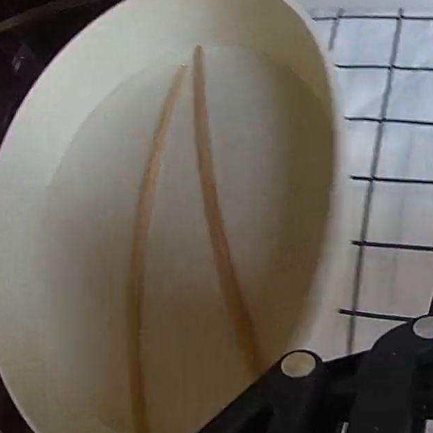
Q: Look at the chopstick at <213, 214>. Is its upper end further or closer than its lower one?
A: further
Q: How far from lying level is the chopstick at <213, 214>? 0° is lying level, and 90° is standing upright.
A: 1°
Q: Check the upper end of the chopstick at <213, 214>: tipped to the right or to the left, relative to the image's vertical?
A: left
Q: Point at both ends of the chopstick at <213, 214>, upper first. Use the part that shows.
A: <197, 45> and <260, 376>
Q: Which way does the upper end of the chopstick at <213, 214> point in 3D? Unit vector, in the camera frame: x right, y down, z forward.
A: [-0.16, -0.87, 0.47]
